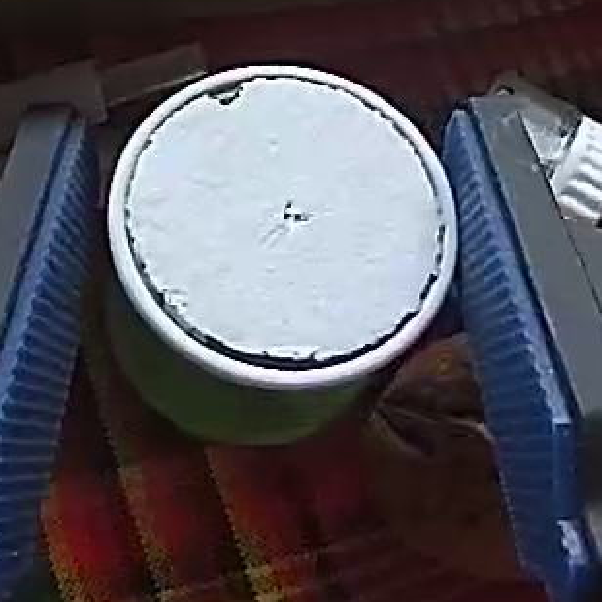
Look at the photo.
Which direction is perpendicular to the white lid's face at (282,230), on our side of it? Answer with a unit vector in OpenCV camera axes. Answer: x=0.20, y=-0.30, z=-0.93
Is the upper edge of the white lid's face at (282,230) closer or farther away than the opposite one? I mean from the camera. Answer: farther away
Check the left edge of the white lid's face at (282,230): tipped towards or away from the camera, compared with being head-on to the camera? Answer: towards
